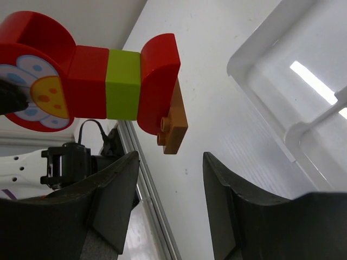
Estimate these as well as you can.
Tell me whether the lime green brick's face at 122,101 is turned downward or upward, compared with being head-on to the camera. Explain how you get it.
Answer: Normal (right, down, forward): (0.12, 0.75, -0.65)
Result: Down
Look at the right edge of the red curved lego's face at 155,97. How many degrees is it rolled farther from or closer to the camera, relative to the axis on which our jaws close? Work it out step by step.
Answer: Normal (right, down, forward): (0.12, 0.75, -0.65)
Line between the fingertips: (1.00, 0.00, -0.03)
Result: 8° farther
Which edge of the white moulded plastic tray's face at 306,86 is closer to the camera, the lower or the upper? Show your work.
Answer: Normal (right, down, forward): (-0.76, -0.12, -0.64)
Result: Lower
